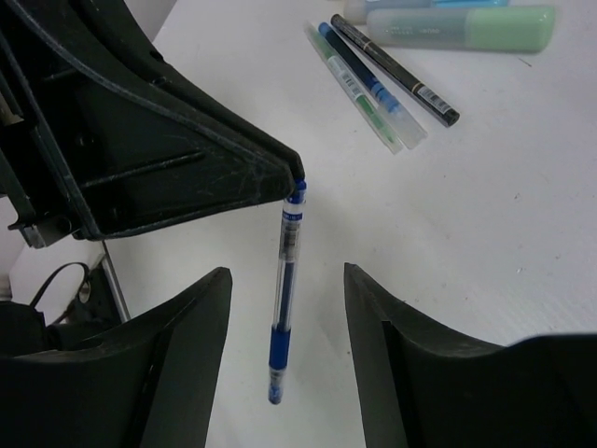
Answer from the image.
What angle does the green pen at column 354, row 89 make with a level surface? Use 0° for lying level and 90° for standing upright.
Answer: 0 degrees
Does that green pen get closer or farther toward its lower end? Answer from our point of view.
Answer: Closer
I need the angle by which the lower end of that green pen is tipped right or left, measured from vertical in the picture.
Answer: Right by 36 degrees
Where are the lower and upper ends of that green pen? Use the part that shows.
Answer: column 398, row 151 and column 306, row 24
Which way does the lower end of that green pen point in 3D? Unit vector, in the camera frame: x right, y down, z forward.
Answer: x=0.41, y=0.81, z=-0.43
